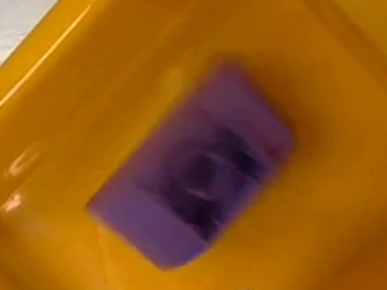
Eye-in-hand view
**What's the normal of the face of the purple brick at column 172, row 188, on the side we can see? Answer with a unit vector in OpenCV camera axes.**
[0.02, -0.39, -0.92]

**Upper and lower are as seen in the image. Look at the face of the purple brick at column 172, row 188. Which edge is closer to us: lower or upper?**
Lower.

